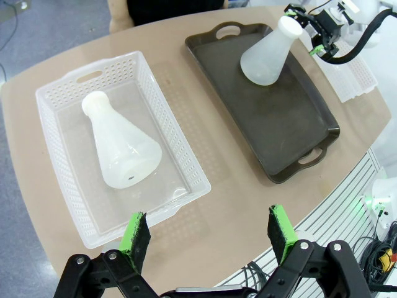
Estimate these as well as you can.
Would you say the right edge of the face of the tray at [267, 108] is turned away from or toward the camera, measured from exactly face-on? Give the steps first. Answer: Normal (right, down, forward): x=0.23, y=-0.28, z=-0.93
Result: away
